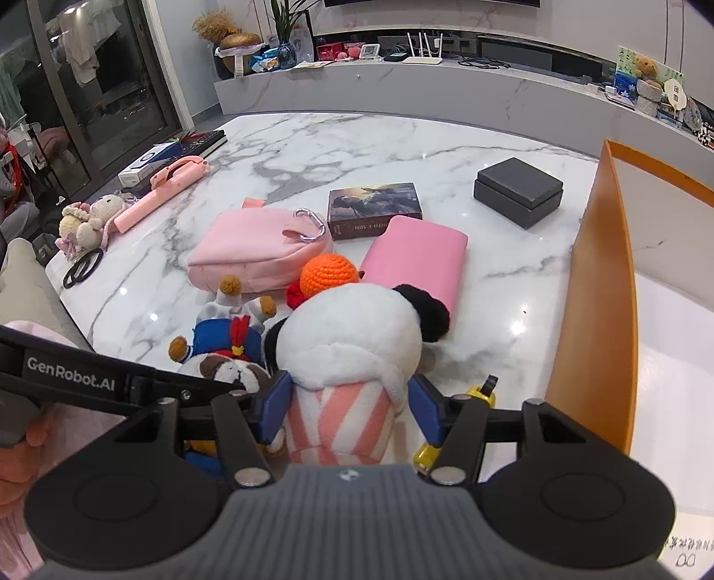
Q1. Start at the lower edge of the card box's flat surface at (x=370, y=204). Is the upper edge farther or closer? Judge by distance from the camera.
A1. Farther

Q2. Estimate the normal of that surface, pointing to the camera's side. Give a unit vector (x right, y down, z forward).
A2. [-0.12, -0.66, -0.74]

